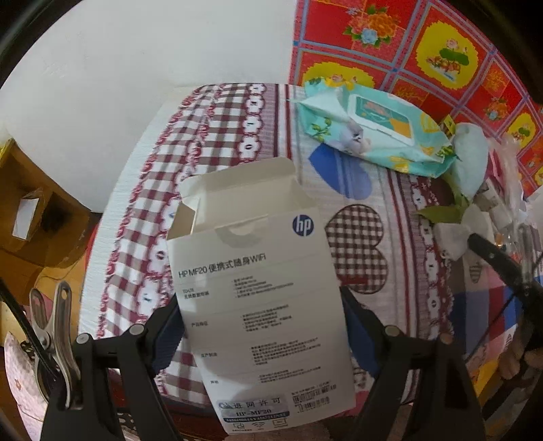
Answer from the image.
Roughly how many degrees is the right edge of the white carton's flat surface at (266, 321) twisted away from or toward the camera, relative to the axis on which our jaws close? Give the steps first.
Normal (right, down, forward): x=0.06, y=-0.24, z=-0.97
Line between the fingertips: x=1.00, y=0.01, z=0.05
Result: 0 degrees

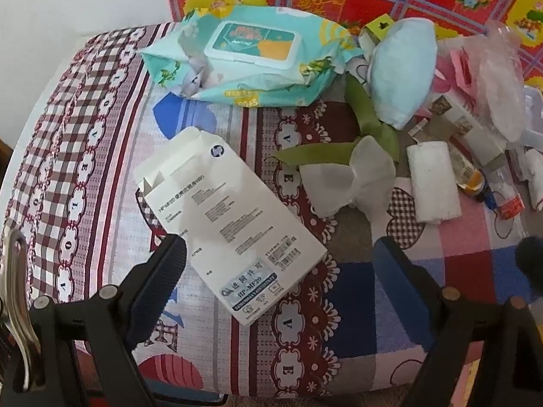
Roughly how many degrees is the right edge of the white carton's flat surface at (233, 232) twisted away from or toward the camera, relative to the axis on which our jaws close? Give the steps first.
Normal (right, down, forward): x=0.07, y=-0.43, z=-0.90
Line between the fingertips: x=1.00, y=0.01, z=-0.01
Result: 4 degrees away

